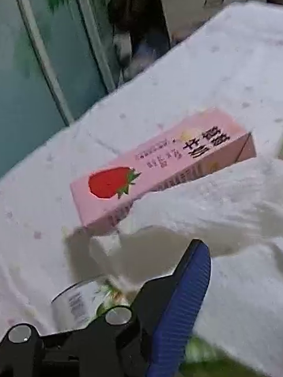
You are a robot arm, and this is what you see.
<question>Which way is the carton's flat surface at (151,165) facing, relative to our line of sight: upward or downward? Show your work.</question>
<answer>Normal (right, down, forward): x=-0.35, y=-0.71, z=-0.61
Result: Upward.</answer>
